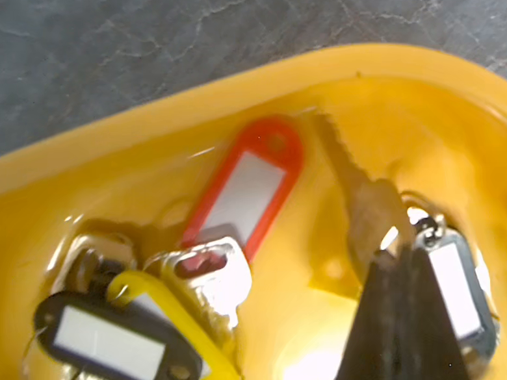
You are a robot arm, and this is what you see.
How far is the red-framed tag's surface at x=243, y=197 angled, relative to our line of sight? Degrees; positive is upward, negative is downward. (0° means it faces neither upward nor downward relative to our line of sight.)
-22
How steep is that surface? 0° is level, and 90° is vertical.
3°
